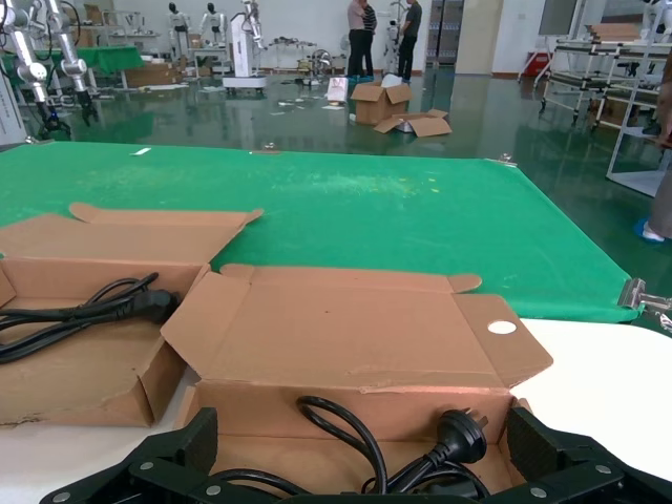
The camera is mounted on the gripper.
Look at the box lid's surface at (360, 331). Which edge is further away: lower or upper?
The upper edge
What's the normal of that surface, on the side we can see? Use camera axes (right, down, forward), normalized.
(0.01, -0.93, -0.37)
